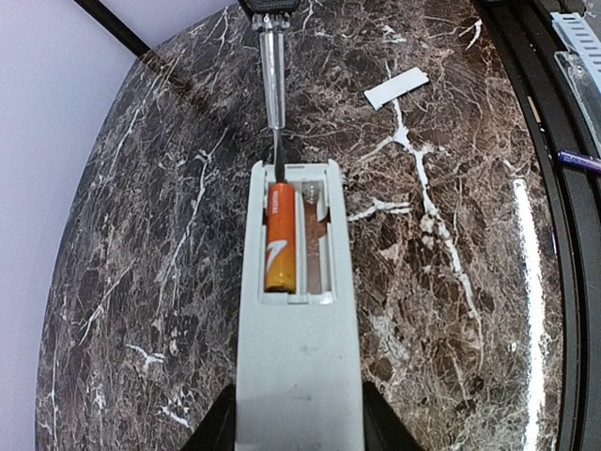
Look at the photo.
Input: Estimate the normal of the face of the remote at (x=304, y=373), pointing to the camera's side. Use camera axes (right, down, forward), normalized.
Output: (-0.02, -0.59, -0.80)
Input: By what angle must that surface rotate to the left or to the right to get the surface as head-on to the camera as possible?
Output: 0 degrees.
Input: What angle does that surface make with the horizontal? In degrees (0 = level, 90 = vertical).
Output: 27 degrees.
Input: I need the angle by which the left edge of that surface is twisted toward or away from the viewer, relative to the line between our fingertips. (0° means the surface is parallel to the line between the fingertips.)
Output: 1 degree away from the viewer.
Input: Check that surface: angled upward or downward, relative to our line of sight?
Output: Upward.
